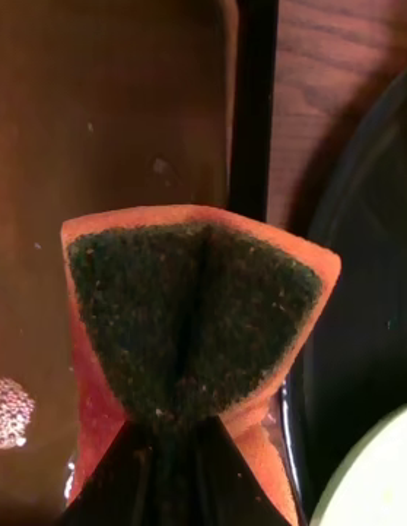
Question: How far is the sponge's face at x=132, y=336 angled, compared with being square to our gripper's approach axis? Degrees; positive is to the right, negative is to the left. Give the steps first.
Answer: Normal (right, down, forward): x=0.11, y=0.09, z=-0.99
Fingers: x=-0.06, y=-0.44, z=0.90
Result: 2

